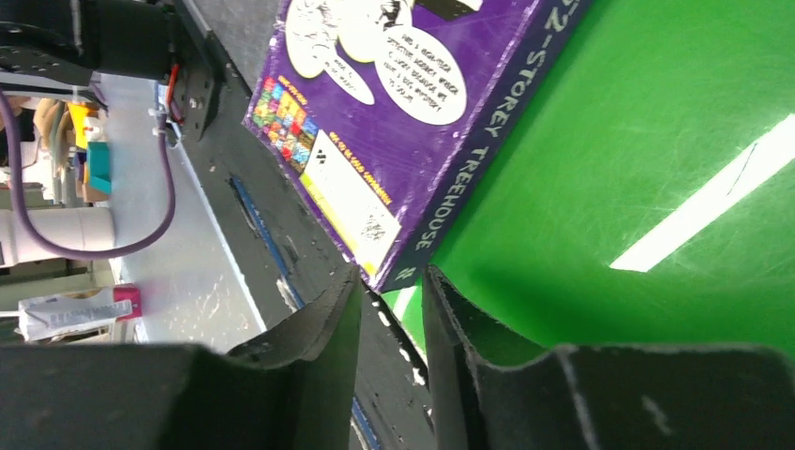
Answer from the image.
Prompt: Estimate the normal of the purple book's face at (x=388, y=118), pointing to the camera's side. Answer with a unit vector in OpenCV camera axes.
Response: x=-0.73, y=0.08, z=-0.68

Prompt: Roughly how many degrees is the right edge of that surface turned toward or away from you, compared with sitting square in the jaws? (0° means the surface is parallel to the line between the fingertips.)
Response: Toward by 47°.

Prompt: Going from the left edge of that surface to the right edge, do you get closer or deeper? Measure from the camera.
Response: Closer.

